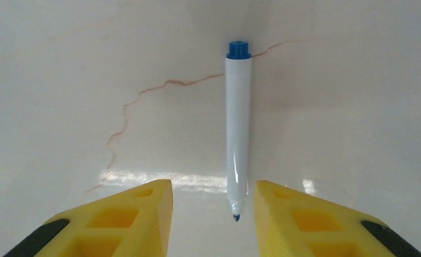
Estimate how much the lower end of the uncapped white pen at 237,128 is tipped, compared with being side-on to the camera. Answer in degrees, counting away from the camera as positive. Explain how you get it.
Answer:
Ends: lower 236,220; upper 239,41
Axis, upper to lower (right, down, forward): [0.03, 0.85, 0.52]
Result: 35
